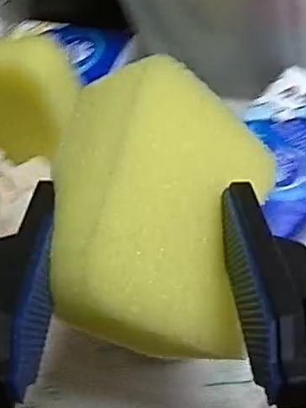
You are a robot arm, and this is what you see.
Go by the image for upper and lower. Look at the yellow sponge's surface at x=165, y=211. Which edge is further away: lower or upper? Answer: Upper
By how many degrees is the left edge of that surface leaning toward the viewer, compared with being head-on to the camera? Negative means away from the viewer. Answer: 39
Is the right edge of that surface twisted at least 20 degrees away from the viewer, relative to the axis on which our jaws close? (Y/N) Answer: Y
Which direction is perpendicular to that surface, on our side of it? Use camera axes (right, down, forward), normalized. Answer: (0.57, -0.34, -0.75)
